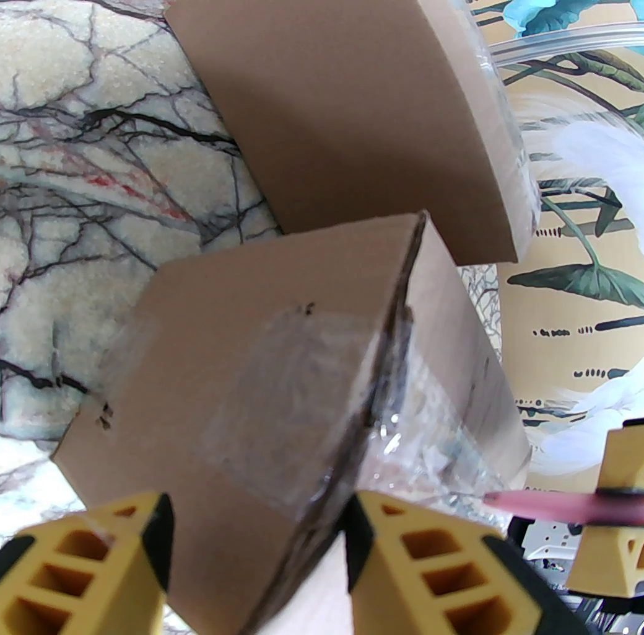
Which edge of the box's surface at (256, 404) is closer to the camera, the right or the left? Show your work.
Normal (right, down, forward): [-0.56, -0.53, -0.64]
Result: The right edge

